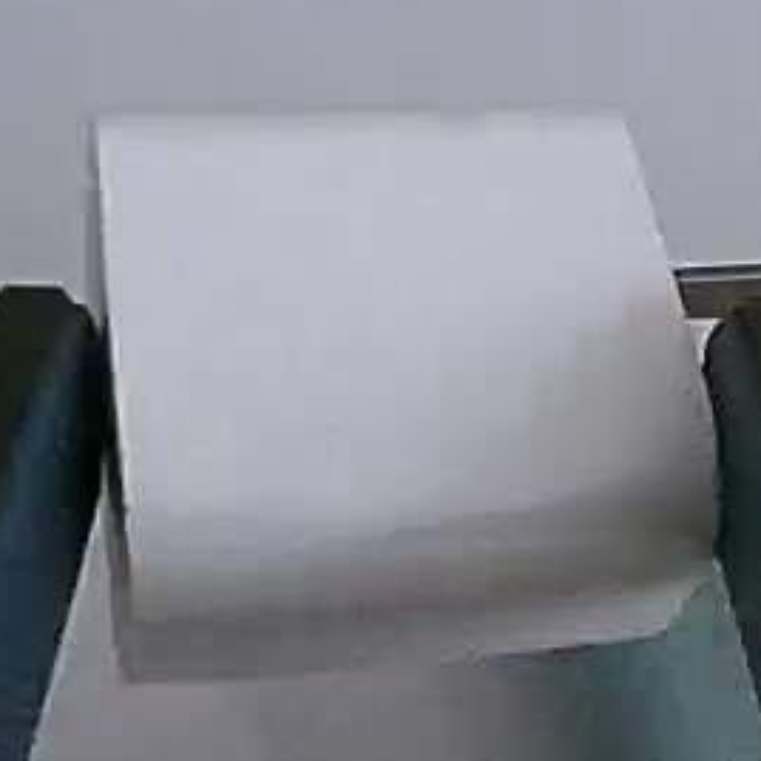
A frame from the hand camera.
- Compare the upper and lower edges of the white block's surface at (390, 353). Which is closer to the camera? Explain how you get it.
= Normal (right, down, forward): (0.00, -0.18, -0.98)
Result: The lower edge
